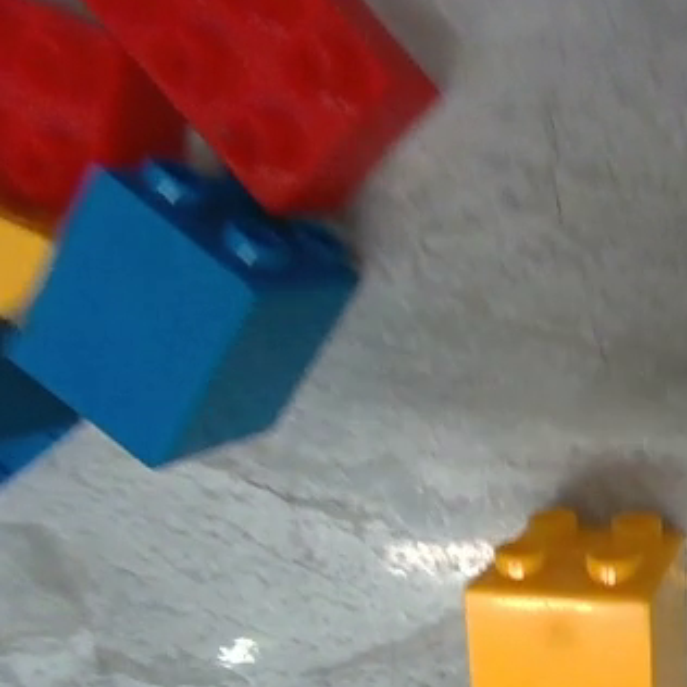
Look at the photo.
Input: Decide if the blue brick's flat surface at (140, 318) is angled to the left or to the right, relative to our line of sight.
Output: left
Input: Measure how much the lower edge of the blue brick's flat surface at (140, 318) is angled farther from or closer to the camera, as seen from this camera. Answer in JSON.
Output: {"direction": "farther", "degrees": 9}
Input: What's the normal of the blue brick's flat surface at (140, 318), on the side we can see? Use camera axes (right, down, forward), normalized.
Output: x=-0.52, y=0.13, z=-0.85
